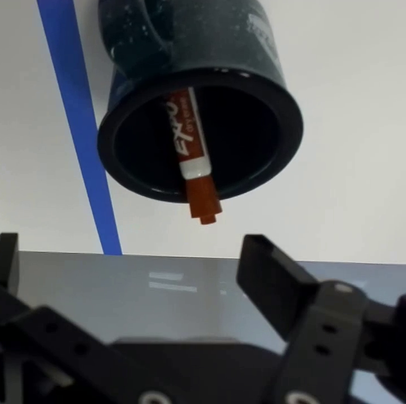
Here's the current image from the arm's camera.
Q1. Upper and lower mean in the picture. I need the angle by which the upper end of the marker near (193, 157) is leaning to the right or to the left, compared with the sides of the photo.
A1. left by 13 degrees

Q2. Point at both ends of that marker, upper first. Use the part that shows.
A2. (178, 90) and (209, 223)

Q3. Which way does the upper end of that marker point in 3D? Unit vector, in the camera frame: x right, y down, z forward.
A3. (-0.21, -0.97, -0.12)

